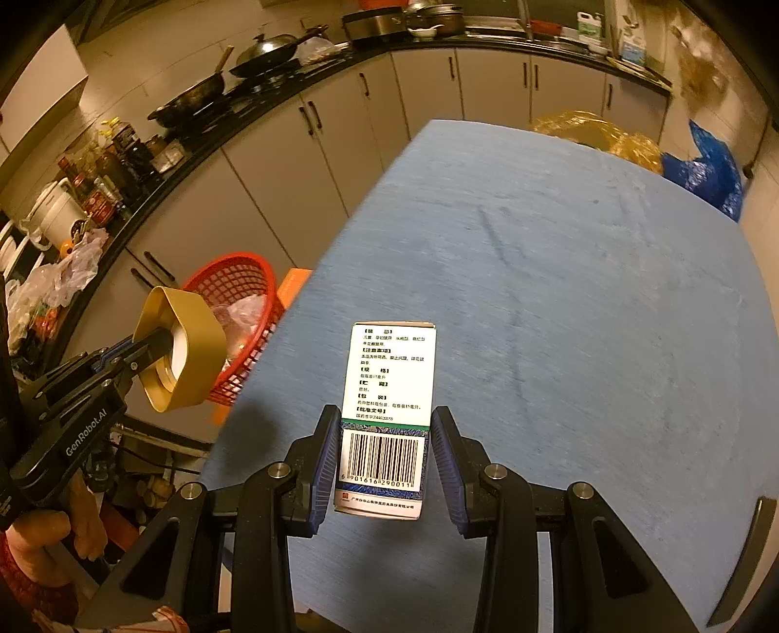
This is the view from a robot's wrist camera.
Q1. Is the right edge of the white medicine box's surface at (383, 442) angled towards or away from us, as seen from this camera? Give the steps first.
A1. Normal (right, down, forward): (-0.13, -0.36, -0.92)
Result: Towards us

